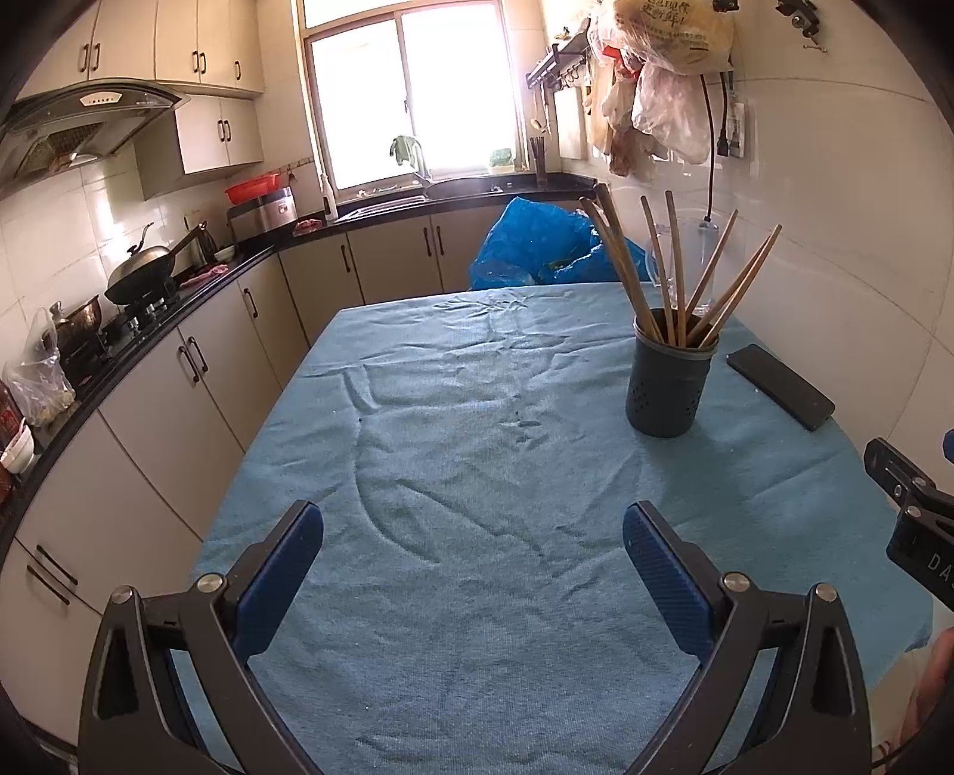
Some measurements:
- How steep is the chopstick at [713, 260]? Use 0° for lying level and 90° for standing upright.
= 59 deg
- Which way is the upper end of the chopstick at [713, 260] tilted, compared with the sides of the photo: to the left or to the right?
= right
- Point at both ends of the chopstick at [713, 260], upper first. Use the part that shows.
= [736, 209] and [688, 312]
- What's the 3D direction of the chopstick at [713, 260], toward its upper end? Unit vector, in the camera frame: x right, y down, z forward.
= x=0.40, y=-0.83, z=-0.38
